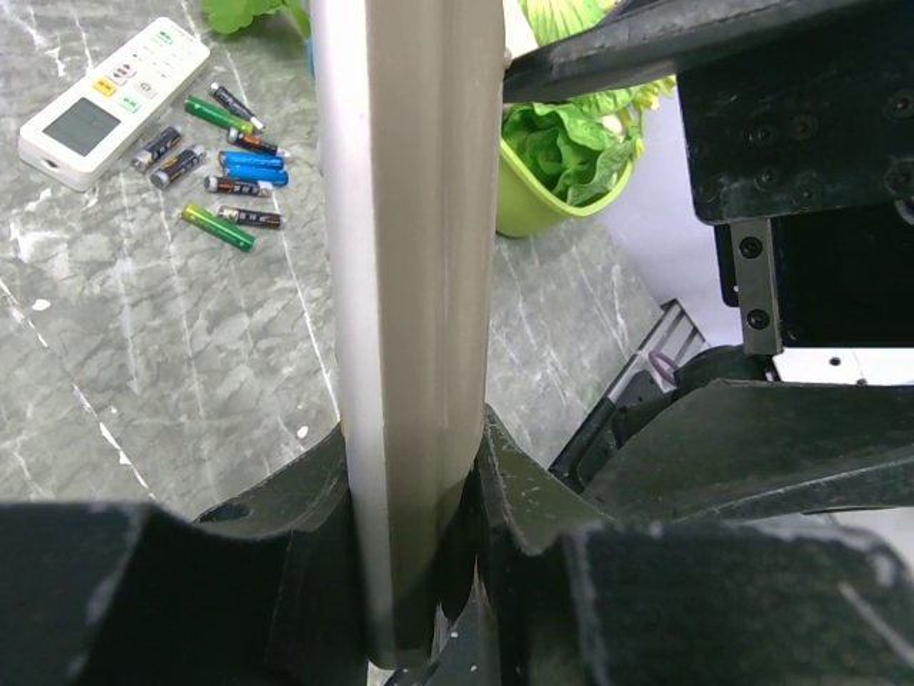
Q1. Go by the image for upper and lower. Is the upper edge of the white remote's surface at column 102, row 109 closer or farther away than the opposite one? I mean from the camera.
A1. Farther away

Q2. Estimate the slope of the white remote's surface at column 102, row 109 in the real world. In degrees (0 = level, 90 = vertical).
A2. 1°

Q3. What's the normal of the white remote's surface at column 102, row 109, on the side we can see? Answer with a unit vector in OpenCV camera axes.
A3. x=0.62, y=-0.40, z=-0.67

